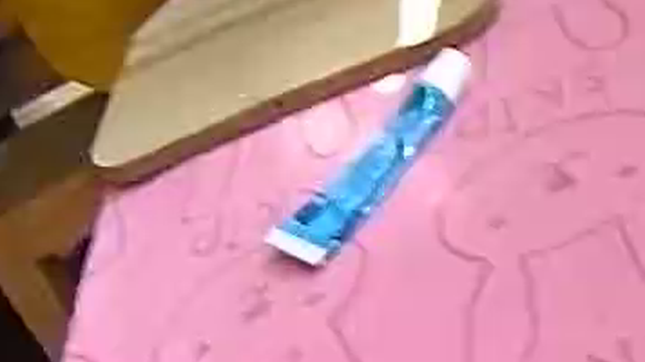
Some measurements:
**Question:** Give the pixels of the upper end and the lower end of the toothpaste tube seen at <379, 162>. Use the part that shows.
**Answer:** <470, 59> and <291, 267>

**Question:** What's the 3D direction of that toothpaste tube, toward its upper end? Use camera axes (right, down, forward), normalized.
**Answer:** (0.61, -0.65, 0.45)

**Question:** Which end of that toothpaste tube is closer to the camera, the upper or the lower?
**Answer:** The lower end

